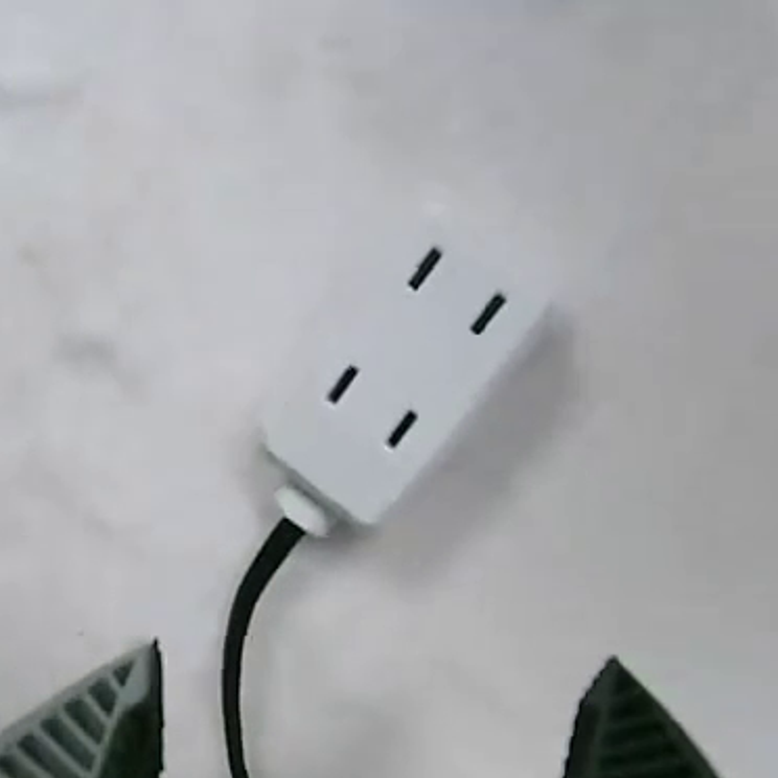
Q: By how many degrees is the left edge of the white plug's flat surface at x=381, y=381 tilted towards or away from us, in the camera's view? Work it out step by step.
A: Normal (right, down, forward): x=-0.09, y=-0.04, z=-1.00
Result: Away from us by 5 deg.
